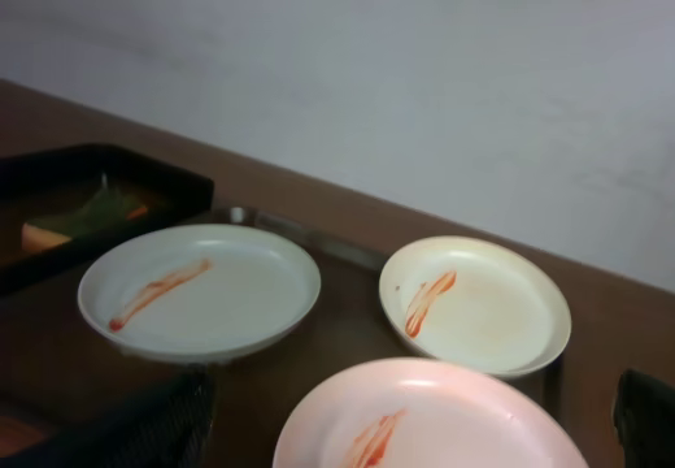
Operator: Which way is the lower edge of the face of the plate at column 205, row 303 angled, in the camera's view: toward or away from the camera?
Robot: Toward the camera.
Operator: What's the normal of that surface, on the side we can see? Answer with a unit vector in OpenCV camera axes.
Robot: (0.13, -0.86, -0.49)
